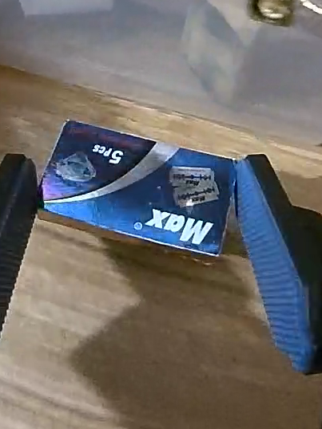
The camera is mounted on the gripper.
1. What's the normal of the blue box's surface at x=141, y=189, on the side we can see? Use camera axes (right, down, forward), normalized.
[0.04, -0.32, -0.95]
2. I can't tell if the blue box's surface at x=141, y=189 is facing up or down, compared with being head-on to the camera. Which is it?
up
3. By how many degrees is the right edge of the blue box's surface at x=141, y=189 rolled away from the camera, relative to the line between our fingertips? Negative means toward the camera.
-1
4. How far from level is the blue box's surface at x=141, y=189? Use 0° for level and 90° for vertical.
3 degrees
